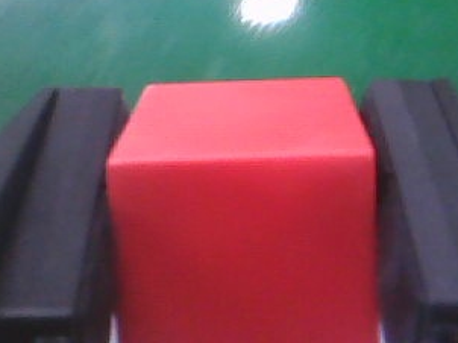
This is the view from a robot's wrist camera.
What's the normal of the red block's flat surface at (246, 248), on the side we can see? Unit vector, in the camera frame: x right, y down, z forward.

(0.04, 0.46, -0.89)

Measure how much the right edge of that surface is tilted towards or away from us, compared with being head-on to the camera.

4 deg away

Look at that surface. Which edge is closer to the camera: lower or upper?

upper

